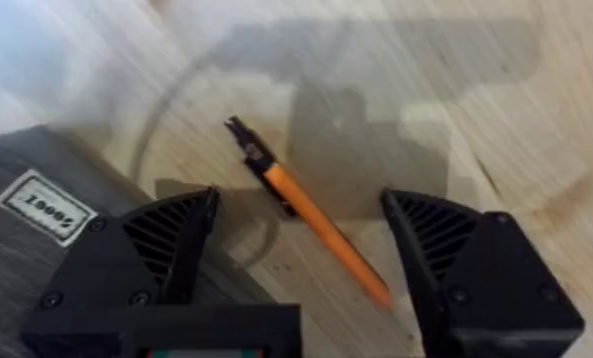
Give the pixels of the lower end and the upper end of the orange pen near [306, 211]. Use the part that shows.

[392, 305] and [225, 122]

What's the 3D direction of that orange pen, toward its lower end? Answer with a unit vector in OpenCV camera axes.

(0.65, 0.72, 0.24)

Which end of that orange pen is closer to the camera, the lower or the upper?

upper

